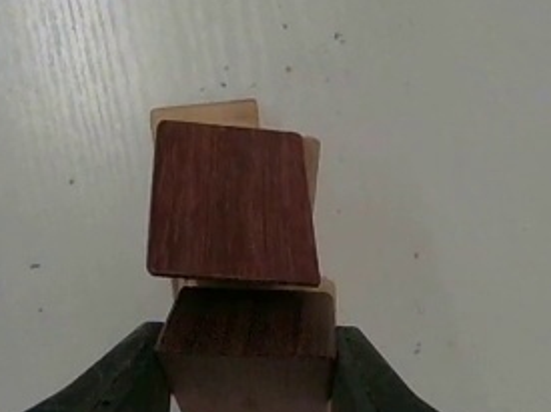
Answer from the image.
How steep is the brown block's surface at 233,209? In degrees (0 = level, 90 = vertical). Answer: 32 degrees.
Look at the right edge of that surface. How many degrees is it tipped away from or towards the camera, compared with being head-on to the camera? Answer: Away by 8 degrees.
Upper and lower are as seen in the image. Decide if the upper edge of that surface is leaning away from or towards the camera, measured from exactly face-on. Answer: Away.
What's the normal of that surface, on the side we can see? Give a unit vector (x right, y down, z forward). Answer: [0.16, -0.53, -0.83]
